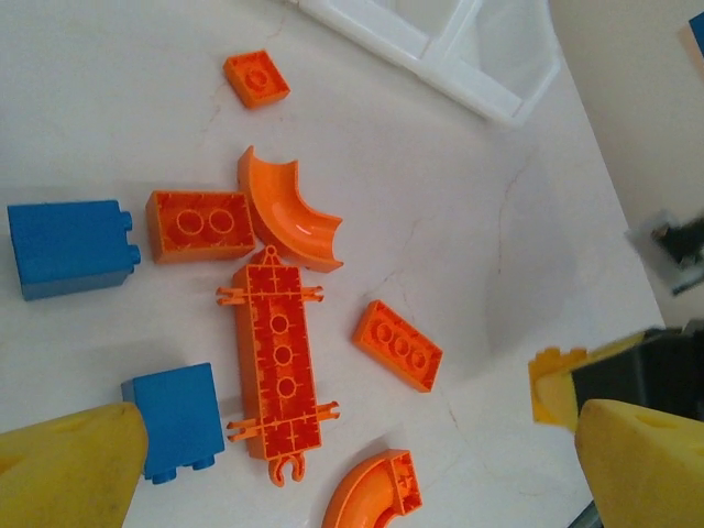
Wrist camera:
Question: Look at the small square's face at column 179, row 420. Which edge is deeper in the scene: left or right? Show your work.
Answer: Normal (right, down, forward): x=0.56, y=-0.27, z=-0.79
Result: Right

